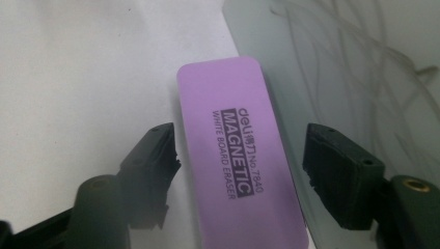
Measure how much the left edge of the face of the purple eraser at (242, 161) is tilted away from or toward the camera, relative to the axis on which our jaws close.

toward by 2°

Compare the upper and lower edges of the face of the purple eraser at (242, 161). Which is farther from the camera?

upper

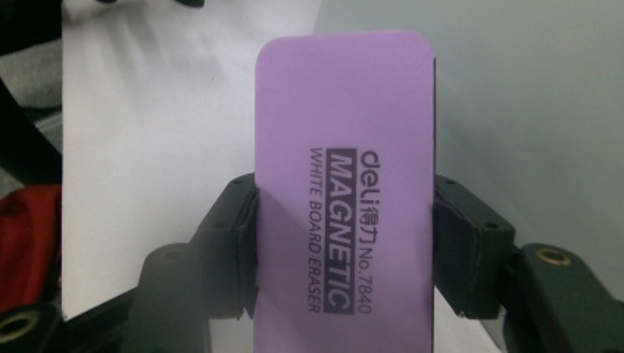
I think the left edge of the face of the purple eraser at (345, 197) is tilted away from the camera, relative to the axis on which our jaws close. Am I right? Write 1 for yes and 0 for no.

1

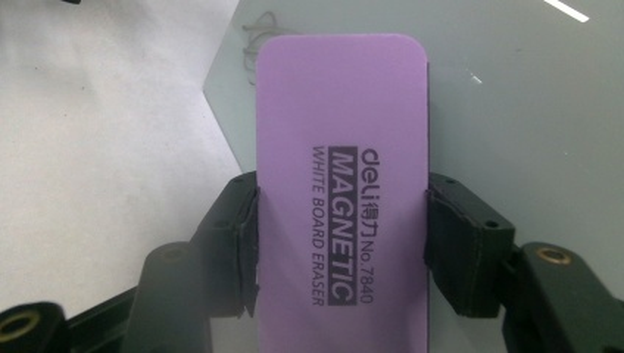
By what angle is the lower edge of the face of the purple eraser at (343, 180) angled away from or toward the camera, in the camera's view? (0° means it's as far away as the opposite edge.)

away by 2°

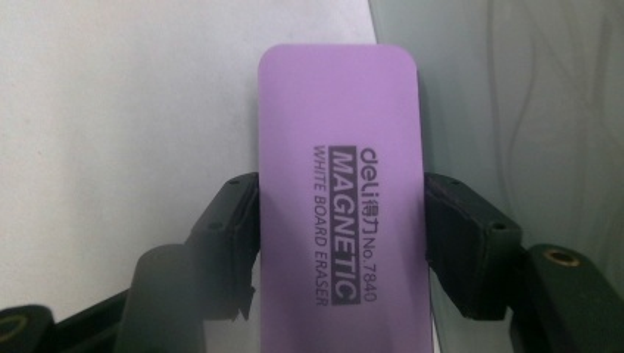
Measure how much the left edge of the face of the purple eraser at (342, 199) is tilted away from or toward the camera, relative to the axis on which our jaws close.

toward by 1°

